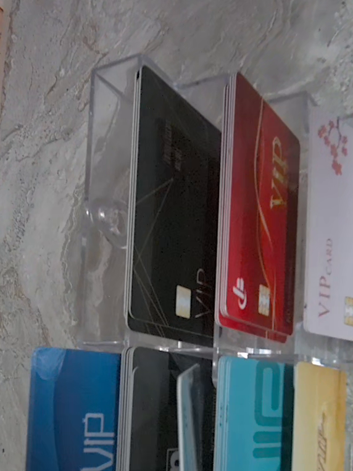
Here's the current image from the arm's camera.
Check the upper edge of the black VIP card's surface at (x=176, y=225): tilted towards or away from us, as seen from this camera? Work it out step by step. Normal (right, down, forward): (0.74, -0.20, -0.64)
Result: Away from us
